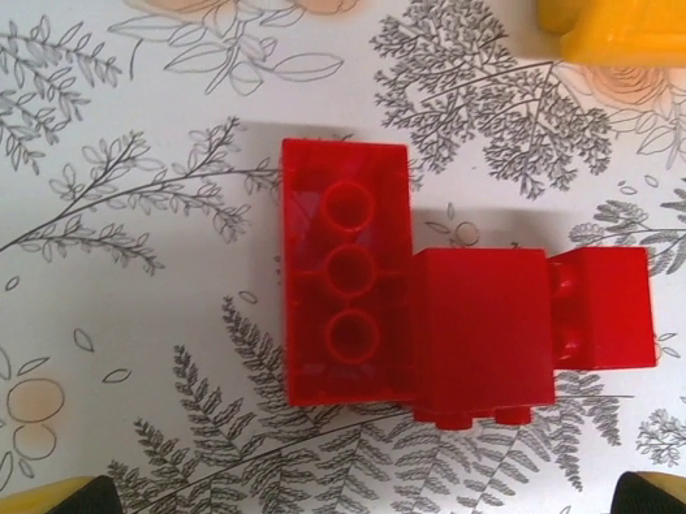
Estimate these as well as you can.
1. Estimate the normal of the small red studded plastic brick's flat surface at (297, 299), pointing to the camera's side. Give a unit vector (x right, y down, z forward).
[0.19, -0.21, -0.96]
